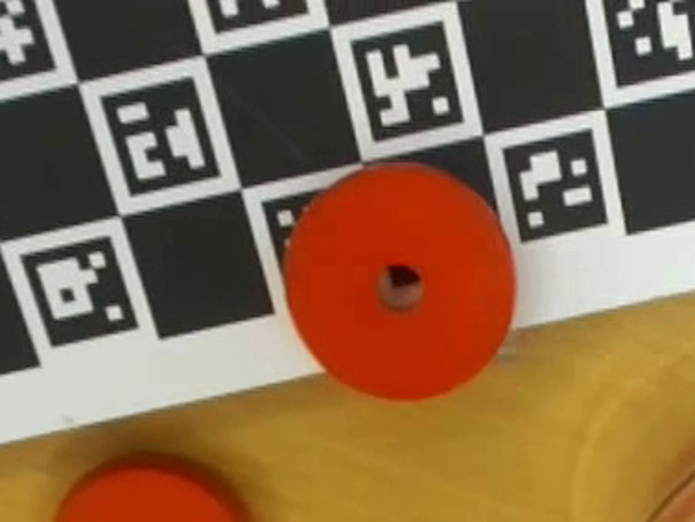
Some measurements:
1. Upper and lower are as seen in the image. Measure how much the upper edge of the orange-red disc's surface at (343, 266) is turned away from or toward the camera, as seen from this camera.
toward the camera by 7 degrees
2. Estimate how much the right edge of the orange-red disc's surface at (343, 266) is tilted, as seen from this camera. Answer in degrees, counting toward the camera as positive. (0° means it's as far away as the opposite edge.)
3
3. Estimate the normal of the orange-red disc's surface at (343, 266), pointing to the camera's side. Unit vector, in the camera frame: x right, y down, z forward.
[-0.05, 0.11, -0.99]
